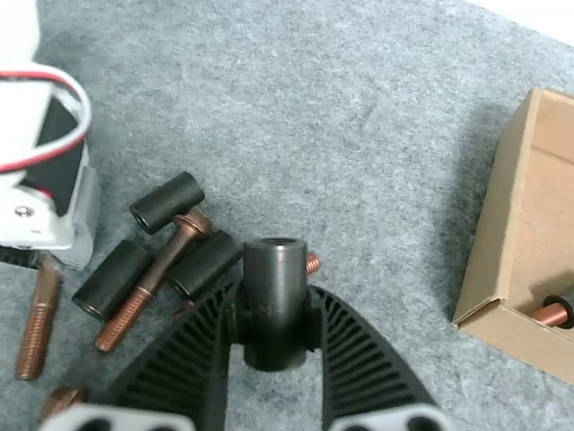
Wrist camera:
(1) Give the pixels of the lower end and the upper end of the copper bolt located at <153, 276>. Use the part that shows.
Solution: <102, 351> and <198, 210>
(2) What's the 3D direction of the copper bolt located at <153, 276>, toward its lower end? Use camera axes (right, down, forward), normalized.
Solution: [-0.44, 0.79, -0.42]
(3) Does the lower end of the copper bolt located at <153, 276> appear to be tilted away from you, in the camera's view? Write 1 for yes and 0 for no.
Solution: 0
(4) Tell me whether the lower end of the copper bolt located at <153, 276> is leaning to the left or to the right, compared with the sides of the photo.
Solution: to the left
